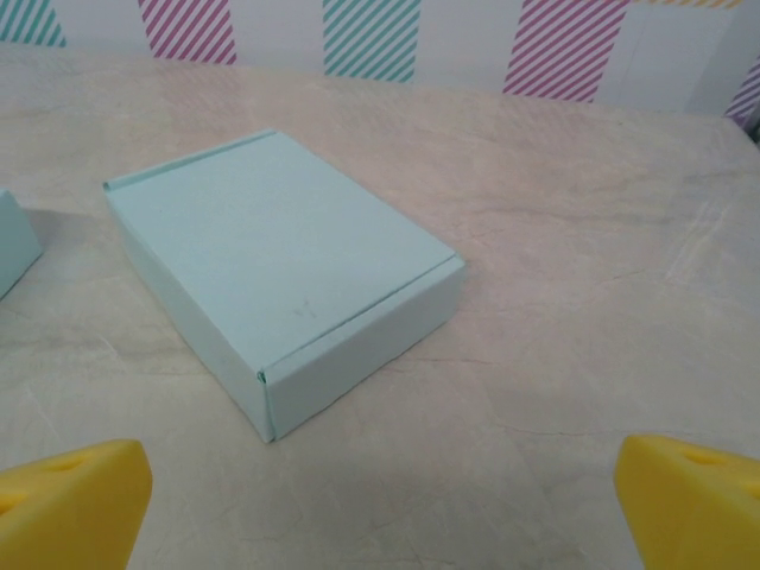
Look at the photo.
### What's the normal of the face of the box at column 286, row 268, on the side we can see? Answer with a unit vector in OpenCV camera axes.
[0.05, -0.71, -0.71]

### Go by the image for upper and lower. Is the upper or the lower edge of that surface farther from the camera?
Upper

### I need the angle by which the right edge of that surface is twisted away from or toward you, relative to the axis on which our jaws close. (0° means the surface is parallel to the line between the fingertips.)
3° away

